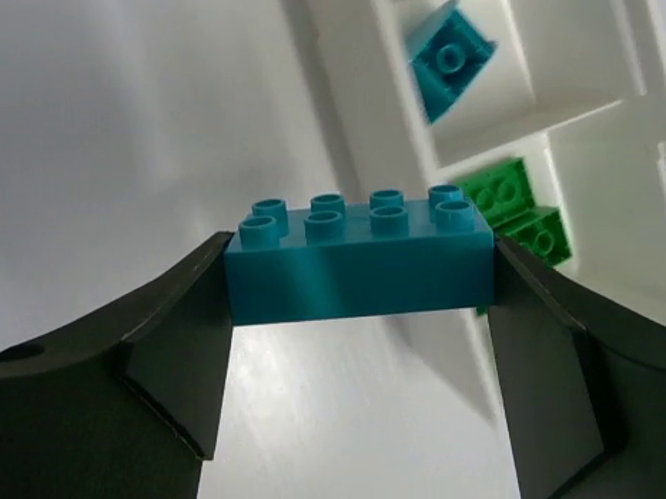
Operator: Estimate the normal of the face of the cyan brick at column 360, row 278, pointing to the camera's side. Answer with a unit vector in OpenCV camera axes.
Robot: x=-0.04, y=0.32, z=-0.95
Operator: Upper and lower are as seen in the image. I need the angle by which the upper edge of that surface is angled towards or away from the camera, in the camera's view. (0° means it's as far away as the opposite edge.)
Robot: 22 degrees towards
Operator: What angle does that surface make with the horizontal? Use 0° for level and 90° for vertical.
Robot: 24 degrees
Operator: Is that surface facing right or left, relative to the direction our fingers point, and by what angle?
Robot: 1 degree right
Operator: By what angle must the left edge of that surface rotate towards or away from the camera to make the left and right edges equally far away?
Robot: 0 degrees
